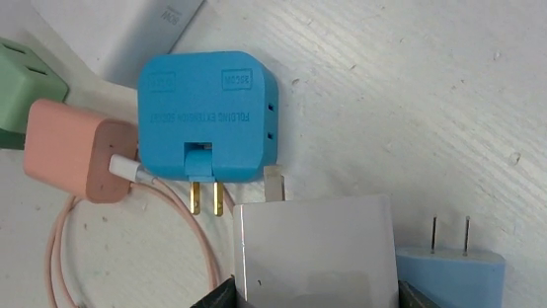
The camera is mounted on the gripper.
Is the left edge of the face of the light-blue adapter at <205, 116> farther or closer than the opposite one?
Farther.
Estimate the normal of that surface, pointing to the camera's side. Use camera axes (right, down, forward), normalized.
(-0.36, -0.07, -0.93)
